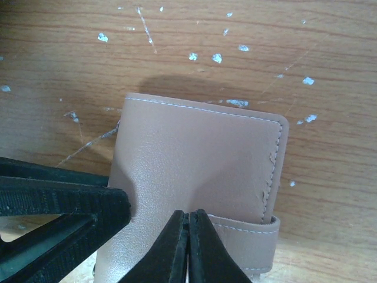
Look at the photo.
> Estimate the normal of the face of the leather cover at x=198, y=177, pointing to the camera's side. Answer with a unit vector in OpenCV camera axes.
x=-0.14, y=-0.01, z=-0.99
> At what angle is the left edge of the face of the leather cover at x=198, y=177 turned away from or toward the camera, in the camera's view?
6° away.
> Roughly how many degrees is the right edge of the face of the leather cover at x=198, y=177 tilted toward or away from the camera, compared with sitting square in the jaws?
7° toward.
